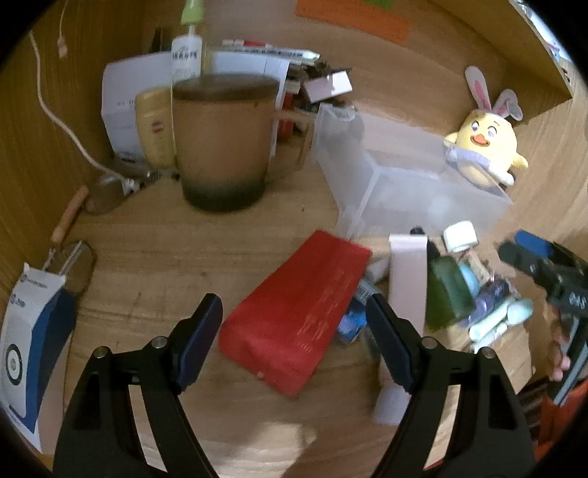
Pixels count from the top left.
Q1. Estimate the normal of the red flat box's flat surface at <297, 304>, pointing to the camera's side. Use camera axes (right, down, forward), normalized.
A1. (0.16, -0.81, -0.56)

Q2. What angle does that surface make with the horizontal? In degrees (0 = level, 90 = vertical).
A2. 13°

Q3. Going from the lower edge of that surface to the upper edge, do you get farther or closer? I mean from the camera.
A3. farther

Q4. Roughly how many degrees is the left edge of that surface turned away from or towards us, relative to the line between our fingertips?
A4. 8° towards

